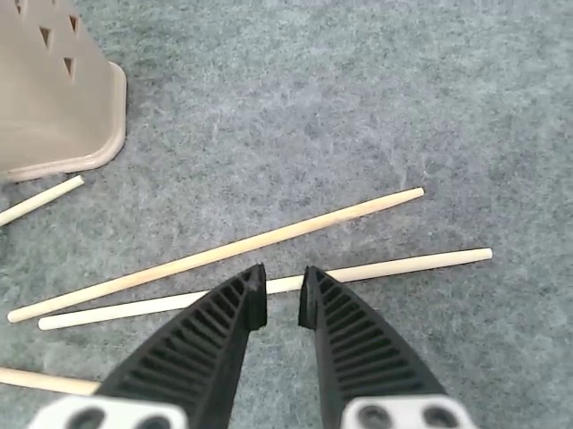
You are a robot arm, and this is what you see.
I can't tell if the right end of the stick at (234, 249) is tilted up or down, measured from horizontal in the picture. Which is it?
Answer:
up
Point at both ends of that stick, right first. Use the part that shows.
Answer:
(423, 190) and (8, 319)
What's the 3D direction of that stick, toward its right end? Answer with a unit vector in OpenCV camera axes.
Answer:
[0.95, -0.30, 0.02]
